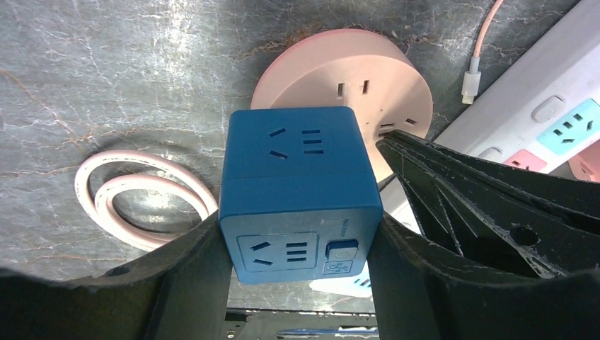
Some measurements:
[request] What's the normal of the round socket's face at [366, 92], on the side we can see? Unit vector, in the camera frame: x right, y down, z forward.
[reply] x=0.16, y=0.70, z=-0.70
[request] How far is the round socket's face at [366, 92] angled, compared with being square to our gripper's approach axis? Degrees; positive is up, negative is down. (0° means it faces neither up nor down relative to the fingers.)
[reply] 5
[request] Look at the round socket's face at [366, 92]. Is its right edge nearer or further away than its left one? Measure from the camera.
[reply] Further away.
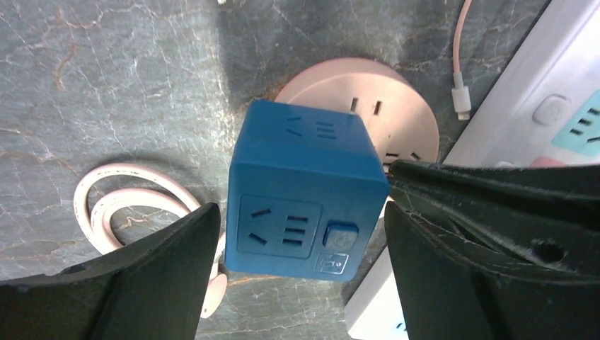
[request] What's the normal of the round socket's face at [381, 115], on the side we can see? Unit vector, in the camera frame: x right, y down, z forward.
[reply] x=0.02, y=0.55, z=-0.84
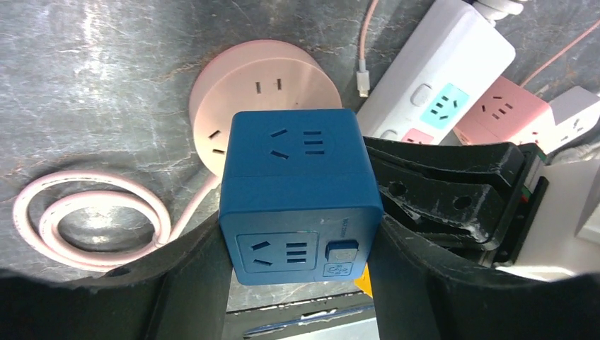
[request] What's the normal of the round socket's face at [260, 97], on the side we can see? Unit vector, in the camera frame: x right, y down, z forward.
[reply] x=0.32, y=0.64, z=-0.70
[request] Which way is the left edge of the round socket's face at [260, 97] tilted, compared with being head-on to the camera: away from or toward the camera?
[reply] Toward the camera.
